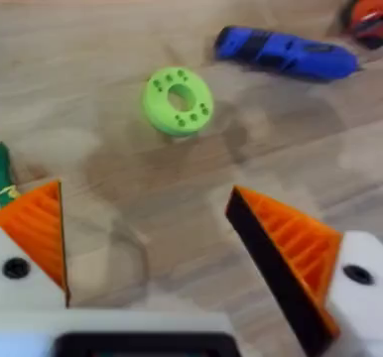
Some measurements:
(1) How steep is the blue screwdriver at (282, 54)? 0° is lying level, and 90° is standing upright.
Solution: 2°
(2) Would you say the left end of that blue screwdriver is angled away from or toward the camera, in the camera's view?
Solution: toward the camera
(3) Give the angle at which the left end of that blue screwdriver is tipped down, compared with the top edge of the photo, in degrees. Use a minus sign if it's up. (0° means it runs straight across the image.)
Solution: -13
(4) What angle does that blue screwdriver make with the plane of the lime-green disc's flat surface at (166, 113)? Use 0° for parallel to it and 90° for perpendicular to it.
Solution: 1°
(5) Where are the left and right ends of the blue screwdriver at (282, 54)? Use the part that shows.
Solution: (217, 39) and (358, 71)
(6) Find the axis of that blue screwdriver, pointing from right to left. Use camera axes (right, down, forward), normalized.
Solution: x=-0.88, y=-0.16, z=-0.45
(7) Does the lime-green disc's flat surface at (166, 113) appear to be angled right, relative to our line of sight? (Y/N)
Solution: Y
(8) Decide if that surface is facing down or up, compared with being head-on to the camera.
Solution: up
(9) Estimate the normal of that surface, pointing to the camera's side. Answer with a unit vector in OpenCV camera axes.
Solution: x=0.49, y=-0.27, z=-0.83
